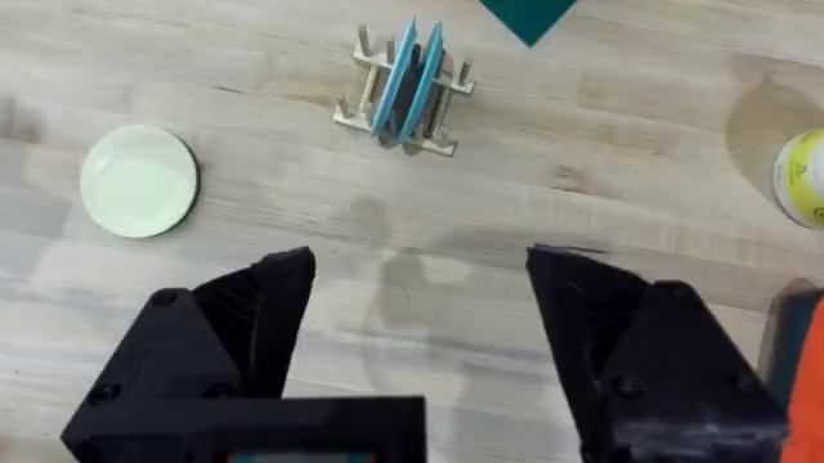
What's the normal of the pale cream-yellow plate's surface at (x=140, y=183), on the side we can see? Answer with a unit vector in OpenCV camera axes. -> (0.00, -0.05, -1.00)
